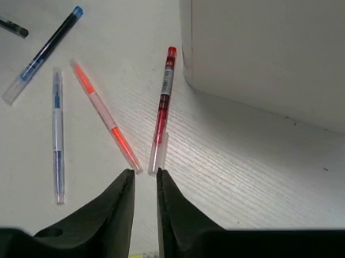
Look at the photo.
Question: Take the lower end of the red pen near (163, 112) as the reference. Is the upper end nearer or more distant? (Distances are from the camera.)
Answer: More distant

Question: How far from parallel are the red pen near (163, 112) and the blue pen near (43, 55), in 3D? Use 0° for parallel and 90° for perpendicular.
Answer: 27°

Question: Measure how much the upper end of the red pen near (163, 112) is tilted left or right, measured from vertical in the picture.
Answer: Right by 7°

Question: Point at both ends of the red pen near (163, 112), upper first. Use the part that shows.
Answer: (172, 47) and (155, 175)

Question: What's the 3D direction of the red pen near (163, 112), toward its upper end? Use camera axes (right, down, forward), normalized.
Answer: x=0.12, y=-0.95, z=0.28

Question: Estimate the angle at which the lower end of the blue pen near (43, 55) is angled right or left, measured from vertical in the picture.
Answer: Left by 39°

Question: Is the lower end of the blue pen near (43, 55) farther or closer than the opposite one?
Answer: Closer

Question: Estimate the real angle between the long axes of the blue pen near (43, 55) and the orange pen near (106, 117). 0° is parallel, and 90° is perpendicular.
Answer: 67°

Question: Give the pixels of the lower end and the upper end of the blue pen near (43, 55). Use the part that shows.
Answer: (5, 102) and (81, 8)

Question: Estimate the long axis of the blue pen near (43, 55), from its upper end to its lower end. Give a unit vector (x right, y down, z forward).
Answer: x=-0.56, y=0.80, z=-0.20

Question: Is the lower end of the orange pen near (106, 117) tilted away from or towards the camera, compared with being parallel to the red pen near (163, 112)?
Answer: Towards

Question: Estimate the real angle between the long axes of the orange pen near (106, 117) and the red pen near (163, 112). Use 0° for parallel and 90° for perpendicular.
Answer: 39°

